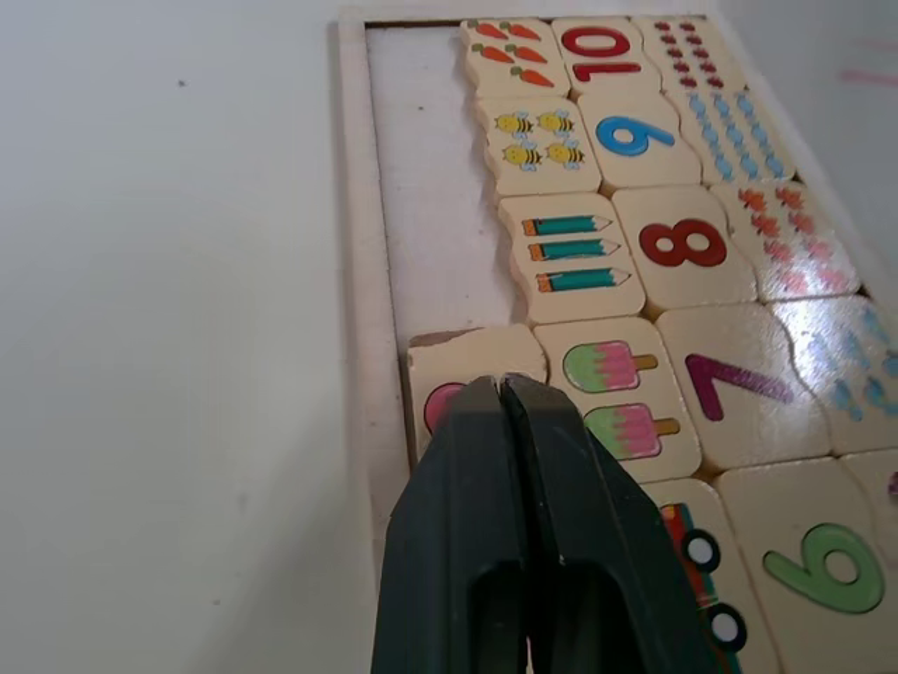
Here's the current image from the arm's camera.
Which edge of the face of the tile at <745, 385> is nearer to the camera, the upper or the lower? The lower edge
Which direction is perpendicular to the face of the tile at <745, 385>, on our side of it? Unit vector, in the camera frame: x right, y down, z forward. [0.07, -0.48, -0.87]
